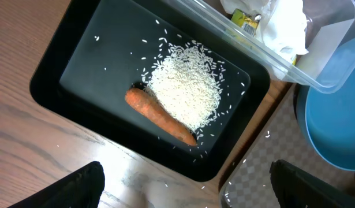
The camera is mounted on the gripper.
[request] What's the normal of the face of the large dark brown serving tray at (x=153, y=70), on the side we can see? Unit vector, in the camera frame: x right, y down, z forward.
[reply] [0.07, 0.14, -0.99]
